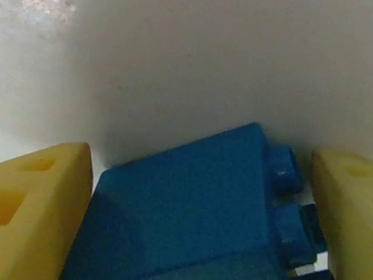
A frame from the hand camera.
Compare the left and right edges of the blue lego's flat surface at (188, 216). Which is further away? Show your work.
Normal (right, down, forward): x=-0.40, y=-0.74, z=-0.54
Result: left

